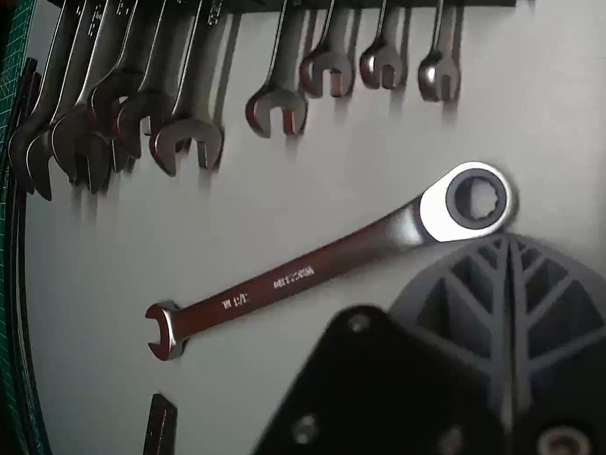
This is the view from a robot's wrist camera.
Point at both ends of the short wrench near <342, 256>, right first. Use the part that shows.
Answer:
<510, 182> and <145, 338>
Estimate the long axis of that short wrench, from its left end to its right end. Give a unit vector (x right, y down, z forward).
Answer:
(0.73, -0.34, -0.59)
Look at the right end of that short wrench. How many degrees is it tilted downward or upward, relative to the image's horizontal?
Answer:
upward by 23°
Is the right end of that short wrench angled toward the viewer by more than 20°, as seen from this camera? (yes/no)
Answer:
yes
